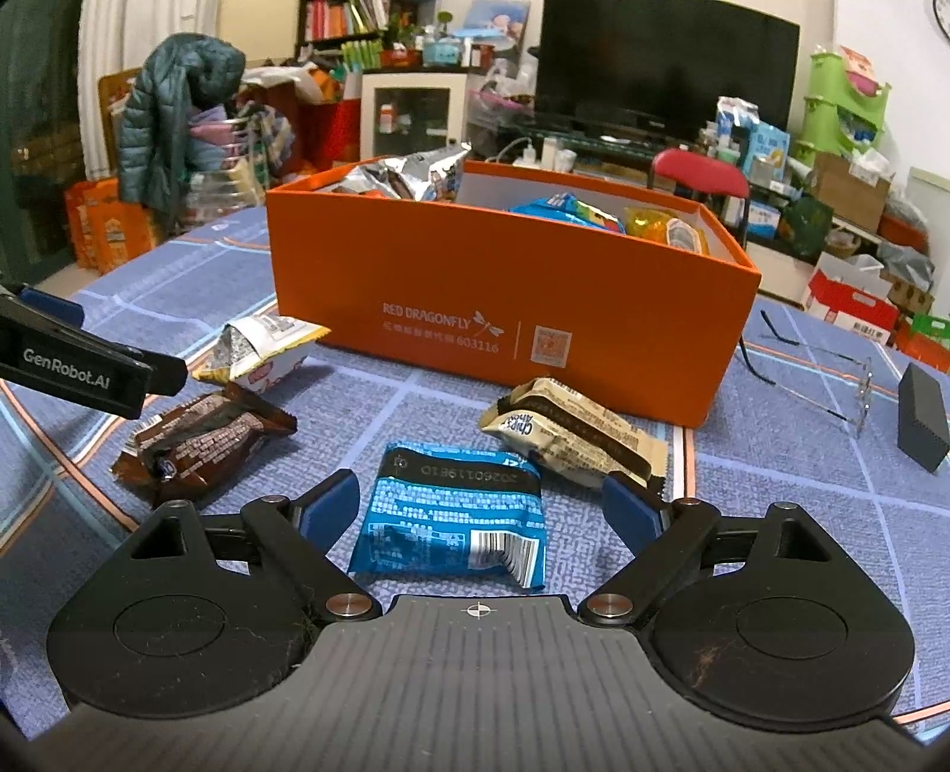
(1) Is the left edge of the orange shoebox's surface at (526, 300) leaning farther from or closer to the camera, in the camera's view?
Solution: farther from the camera
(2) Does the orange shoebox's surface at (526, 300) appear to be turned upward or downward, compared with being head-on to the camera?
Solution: downward
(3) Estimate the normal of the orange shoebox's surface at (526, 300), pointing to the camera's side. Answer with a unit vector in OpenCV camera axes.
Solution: (-0.27, 0.58, -0.77)
